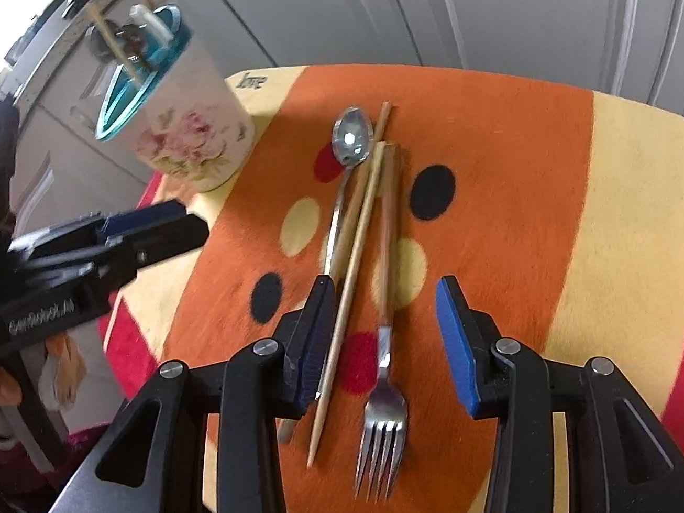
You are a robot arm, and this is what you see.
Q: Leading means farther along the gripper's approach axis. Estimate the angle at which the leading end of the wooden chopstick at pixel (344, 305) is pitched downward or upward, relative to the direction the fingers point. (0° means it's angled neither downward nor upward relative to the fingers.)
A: Upward by 53°.
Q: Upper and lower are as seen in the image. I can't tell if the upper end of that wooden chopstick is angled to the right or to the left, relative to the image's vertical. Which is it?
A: To the right.
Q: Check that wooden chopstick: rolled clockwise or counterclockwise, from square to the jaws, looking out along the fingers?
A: Clockwise.
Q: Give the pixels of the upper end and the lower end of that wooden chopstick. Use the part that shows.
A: (382, 141) and (309, 466)
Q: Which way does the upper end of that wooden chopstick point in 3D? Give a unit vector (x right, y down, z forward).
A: (0.23, -0.95, 0.20)
